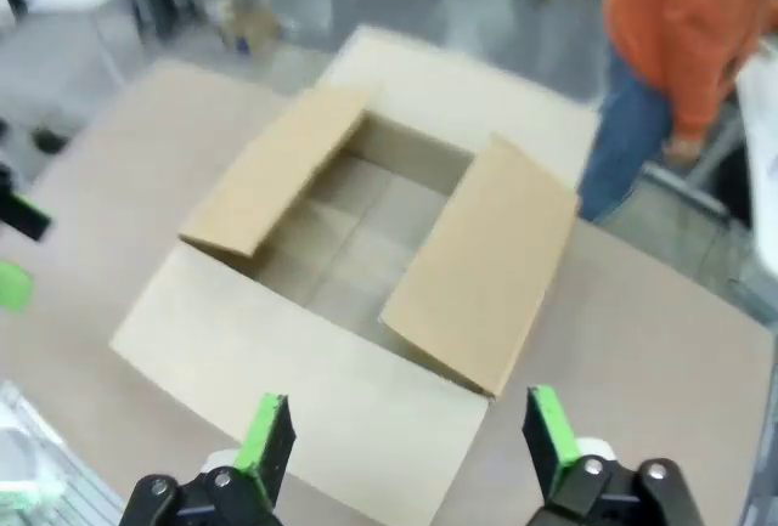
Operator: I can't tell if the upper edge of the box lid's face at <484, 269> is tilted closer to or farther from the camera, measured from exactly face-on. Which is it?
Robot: Farther.
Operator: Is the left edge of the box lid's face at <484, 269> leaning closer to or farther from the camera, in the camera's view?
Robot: Closer.
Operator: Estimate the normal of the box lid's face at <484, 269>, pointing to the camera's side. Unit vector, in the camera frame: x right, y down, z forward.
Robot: x=0.26, y=-0.31, z=-0.91
